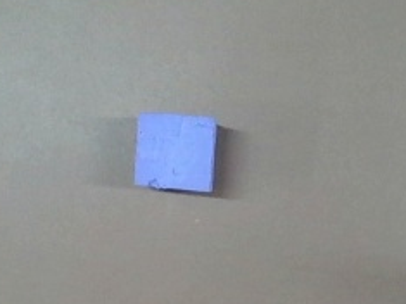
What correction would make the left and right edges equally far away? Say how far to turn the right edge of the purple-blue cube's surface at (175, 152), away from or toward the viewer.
Turn it 3 degrees away from the viewer
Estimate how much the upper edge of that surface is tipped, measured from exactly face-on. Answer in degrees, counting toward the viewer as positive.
-3
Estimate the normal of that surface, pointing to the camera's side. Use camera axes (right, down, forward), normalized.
(-0.01, -0.06, -1.00)
